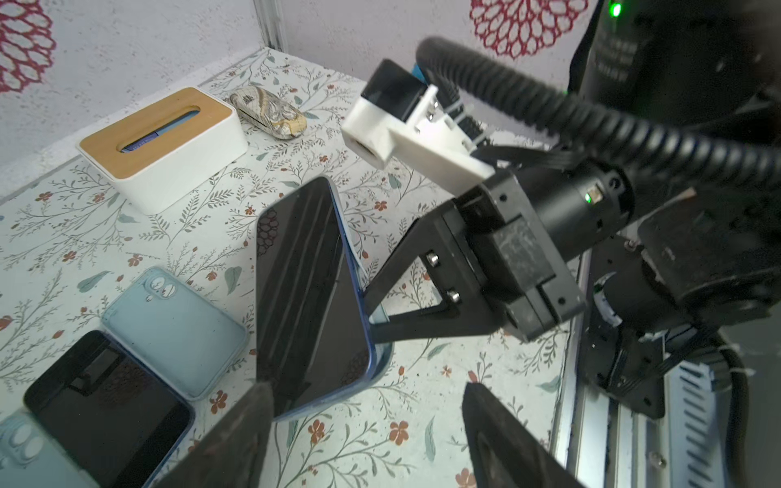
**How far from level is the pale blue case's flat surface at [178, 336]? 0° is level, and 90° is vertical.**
1 deg

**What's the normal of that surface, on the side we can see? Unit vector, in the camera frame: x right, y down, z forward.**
x=0.08, y=-0.55, z=-0.83

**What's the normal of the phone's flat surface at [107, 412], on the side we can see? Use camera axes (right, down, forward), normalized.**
x=0.10, y=-0.53, z=-0.84

